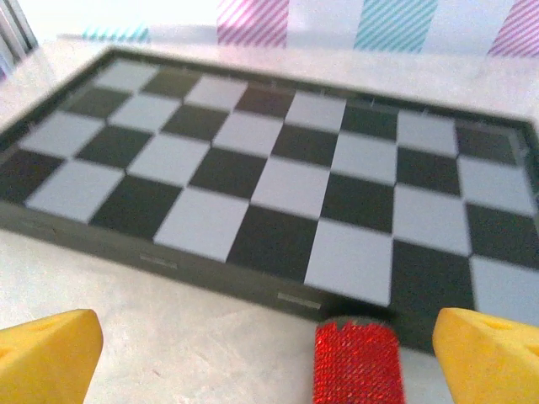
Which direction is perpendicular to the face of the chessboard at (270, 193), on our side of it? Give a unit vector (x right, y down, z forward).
(0.04, -0.65, -0.76)
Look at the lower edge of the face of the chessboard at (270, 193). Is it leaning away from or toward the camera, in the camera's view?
Toward
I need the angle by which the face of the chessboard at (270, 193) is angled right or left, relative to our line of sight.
3° right
